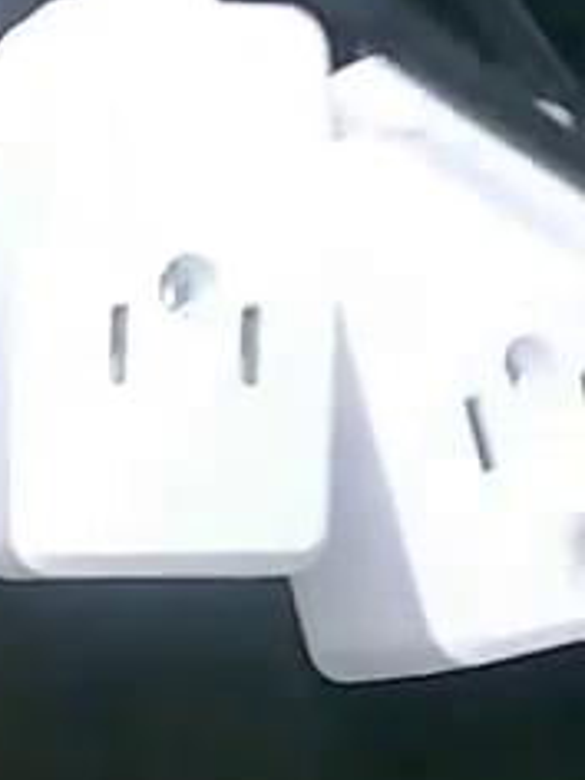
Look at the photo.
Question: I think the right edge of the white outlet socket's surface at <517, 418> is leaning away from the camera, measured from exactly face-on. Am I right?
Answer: Yes.

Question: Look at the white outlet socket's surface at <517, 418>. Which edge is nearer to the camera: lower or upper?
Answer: The lower edge.

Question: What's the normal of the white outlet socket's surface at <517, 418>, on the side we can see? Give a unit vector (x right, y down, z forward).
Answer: x=0.51, y=-0.26, z=-0.82

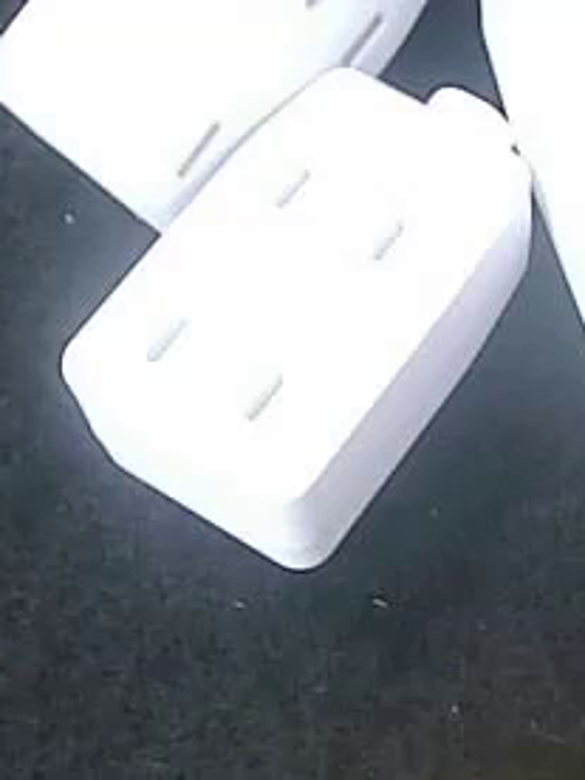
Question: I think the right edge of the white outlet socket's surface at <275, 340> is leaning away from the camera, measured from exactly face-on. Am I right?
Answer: No.

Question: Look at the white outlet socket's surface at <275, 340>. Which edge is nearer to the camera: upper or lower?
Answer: The lower edge.

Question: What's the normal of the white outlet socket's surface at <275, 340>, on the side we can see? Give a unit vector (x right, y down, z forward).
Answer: x=-0.19, y=-0.43, z=-0.88

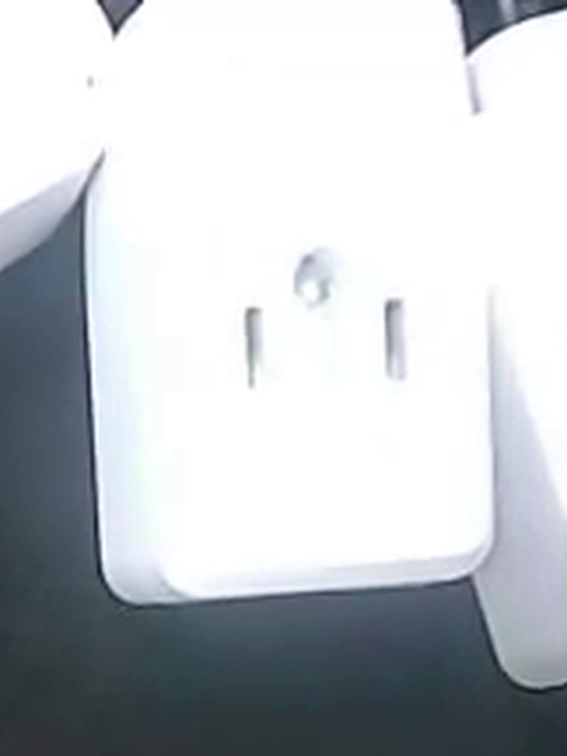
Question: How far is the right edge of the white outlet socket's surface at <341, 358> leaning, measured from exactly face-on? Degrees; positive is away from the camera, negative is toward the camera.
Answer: 22

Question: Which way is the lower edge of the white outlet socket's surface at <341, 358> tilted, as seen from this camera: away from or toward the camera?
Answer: Toward.

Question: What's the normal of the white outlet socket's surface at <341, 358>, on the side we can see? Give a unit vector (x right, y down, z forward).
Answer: x=0.34, y=-0.23, z=-0.91

